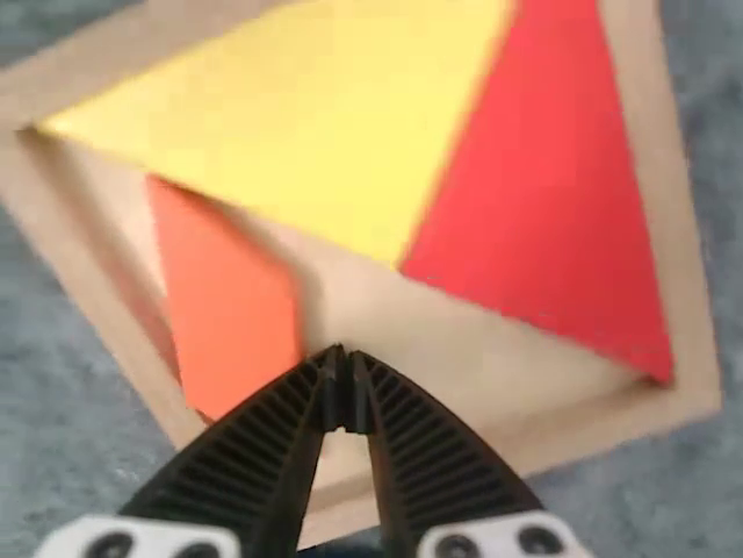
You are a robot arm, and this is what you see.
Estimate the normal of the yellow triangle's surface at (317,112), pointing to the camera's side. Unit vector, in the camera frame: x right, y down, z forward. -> (0.01, 0.38, -0.92)
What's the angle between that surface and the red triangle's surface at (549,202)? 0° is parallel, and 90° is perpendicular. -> 2°.
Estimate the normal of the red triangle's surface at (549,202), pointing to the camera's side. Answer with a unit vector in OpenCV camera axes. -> (0.03, 0.35, -0.93)
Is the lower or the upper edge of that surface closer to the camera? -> The upper edge.
